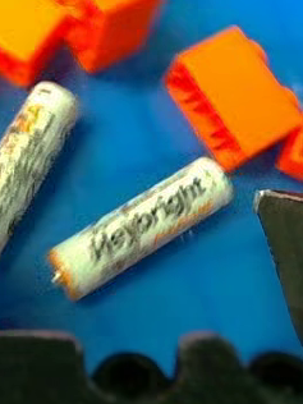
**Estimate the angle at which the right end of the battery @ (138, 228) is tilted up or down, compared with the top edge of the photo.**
33 deg up.

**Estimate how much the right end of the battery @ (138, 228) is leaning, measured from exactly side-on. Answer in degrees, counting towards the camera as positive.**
-17

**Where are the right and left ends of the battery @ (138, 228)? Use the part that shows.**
(224, 172) and (54, 282)

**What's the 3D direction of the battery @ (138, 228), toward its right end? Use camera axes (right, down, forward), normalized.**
(0.79, -0.51, 0.33)

